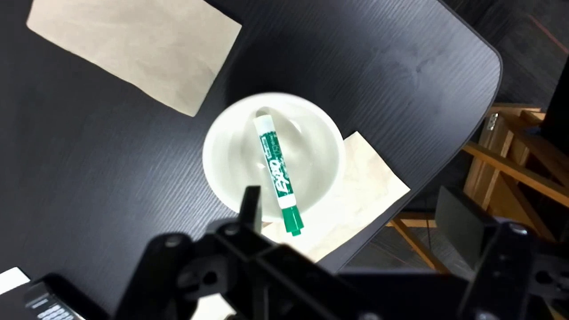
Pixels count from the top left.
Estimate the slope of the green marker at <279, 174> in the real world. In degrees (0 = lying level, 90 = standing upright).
21°

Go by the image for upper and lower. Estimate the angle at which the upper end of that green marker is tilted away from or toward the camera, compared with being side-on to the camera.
Toward by 7°

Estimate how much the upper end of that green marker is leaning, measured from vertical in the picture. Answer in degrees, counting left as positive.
17

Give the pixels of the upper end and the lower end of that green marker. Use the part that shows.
<260, 114> and <297, 235>

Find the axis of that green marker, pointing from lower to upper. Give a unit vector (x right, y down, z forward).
(-0.28, -0.96, -0.08)

